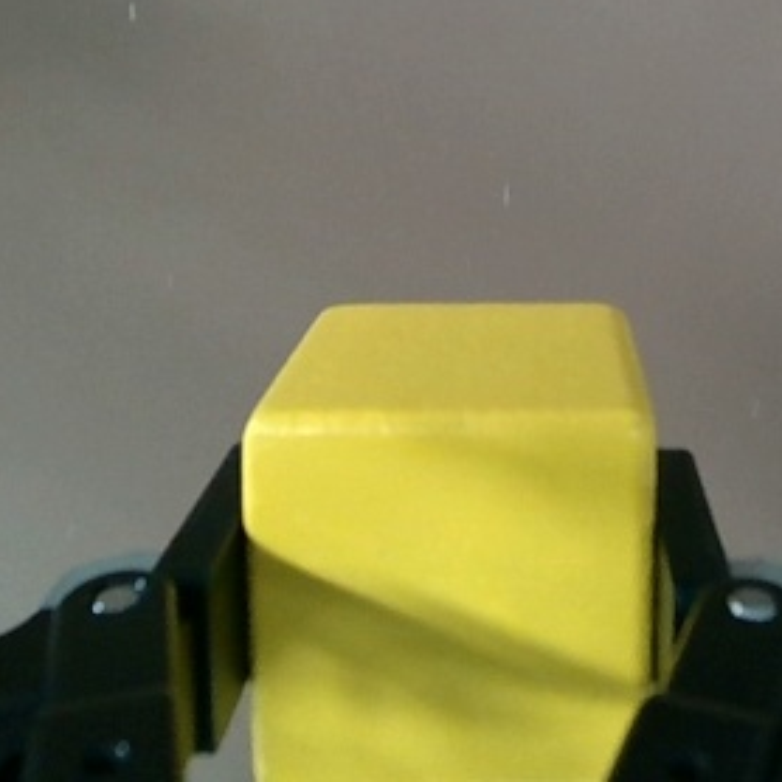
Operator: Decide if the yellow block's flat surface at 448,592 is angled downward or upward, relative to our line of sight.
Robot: down
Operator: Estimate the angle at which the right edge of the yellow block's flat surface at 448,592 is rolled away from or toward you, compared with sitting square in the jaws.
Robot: 2 degrees toward
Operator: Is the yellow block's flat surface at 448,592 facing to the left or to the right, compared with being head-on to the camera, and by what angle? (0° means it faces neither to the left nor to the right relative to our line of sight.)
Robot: 7 degrees left
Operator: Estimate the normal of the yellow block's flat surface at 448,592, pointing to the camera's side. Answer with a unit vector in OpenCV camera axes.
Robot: [-0.17, 0.26, -0.95]
